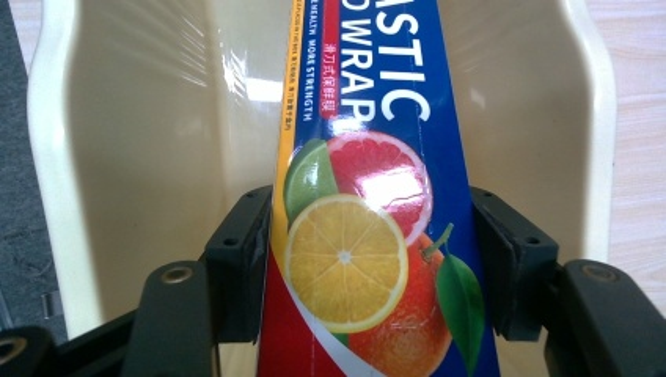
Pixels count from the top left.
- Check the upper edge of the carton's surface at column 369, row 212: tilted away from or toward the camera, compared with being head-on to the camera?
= away
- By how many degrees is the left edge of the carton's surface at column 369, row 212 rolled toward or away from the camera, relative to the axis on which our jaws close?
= 1 degree toward
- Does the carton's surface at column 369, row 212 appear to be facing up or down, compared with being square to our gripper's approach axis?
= up
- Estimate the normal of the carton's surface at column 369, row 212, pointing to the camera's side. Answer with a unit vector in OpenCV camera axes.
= x=0.01, y=-0.33, z=-0.94
